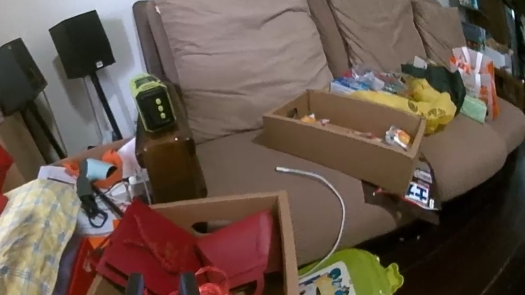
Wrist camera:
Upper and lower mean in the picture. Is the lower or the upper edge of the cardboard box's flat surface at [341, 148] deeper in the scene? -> The lower edge.
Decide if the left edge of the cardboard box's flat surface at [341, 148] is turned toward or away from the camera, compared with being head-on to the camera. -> Away from the camera.
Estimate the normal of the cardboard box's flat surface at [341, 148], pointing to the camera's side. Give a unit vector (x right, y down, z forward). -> x=-0.59, y=0.44, z=-0.68
